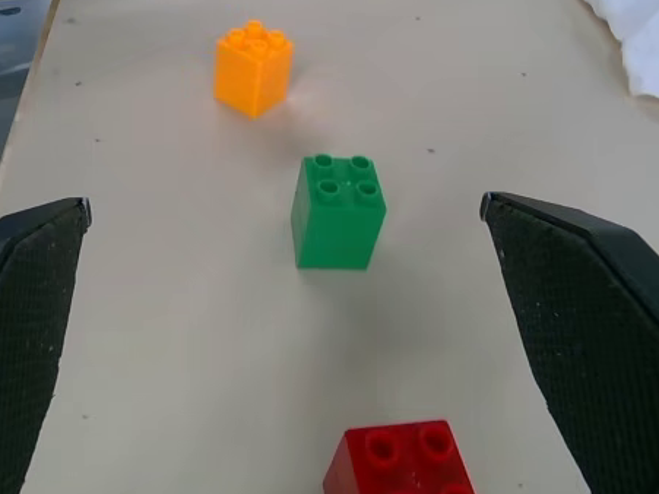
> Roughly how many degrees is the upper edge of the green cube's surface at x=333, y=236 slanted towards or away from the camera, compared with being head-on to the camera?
45° towards
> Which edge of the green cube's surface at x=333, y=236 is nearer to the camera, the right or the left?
Left
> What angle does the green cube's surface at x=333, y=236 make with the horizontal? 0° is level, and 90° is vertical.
87°
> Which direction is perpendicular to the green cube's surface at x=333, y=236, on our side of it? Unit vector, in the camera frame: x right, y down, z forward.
[0.11, 0.72, -0.69]
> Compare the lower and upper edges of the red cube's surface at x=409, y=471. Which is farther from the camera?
Upper
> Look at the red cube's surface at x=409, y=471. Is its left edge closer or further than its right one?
Closer
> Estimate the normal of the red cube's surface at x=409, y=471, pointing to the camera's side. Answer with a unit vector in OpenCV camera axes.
[0.07, -0.72, -0.69]
